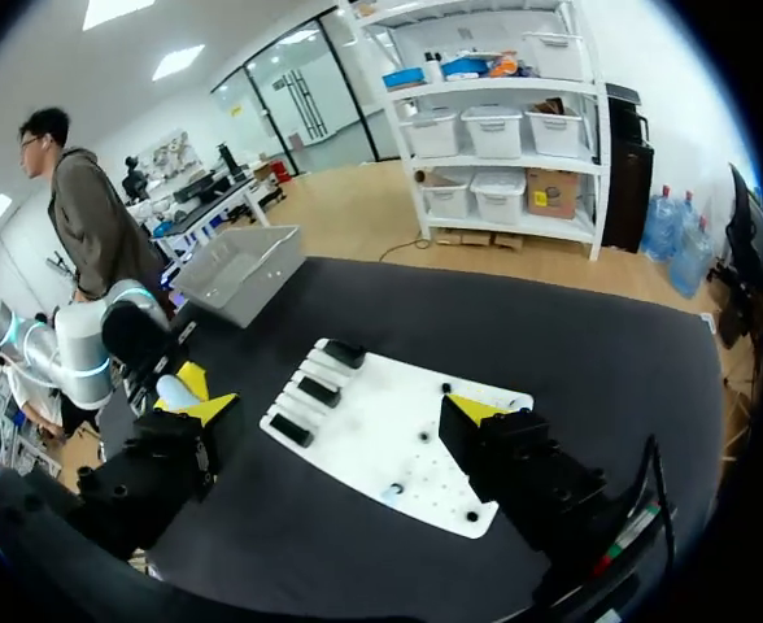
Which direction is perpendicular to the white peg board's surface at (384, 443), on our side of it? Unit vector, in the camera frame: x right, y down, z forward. x=-0.26, y=-0.66, z=-0.71
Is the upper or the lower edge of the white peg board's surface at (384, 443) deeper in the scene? Upper.
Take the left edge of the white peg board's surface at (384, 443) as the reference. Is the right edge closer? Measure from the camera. Yep.
